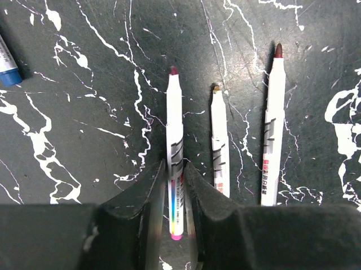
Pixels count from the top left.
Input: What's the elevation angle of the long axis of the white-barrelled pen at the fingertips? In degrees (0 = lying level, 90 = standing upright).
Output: 8°
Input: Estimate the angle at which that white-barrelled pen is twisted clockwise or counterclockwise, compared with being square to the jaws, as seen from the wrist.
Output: CCW by 1°
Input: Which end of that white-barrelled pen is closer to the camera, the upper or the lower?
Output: Upper
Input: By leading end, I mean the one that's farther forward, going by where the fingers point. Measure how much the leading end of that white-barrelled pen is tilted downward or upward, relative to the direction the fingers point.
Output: Up by 62°
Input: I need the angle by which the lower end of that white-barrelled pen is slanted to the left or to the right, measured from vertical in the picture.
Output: Right by 1°
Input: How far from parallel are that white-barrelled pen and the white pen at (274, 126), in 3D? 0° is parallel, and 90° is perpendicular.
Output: 8°
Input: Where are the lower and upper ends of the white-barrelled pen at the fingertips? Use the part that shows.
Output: (176, 239) and (173, 67)
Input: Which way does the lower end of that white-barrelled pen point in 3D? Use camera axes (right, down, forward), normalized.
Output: [0.01, 0.93, 0.36]
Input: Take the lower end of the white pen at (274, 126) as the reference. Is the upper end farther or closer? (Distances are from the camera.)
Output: Closer
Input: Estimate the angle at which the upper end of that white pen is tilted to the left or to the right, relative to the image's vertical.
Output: Right by 4°
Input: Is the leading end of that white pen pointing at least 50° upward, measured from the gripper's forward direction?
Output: Yes
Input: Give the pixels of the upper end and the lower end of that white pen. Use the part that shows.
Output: (279, 43) and (268, 206)
